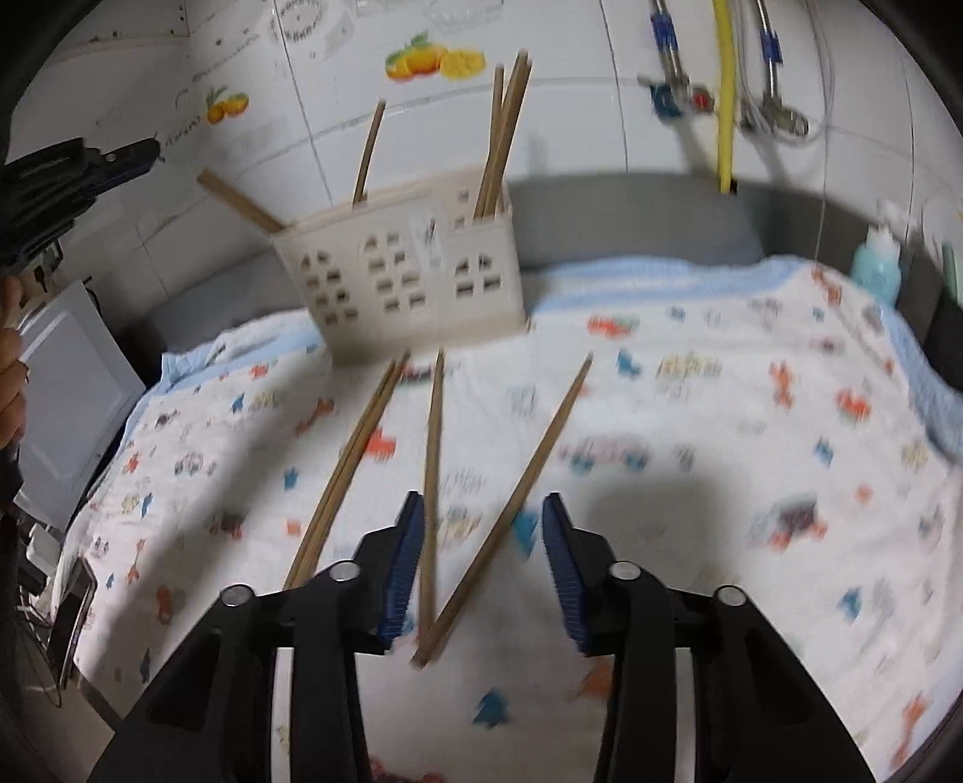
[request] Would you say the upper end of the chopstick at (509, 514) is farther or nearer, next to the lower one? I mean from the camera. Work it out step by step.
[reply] Ends: upper (591, 354); lower (416, 665)
Axis, lower to upper (right, down, forward): (0.48, -0.64, 0.60)
Result: farther
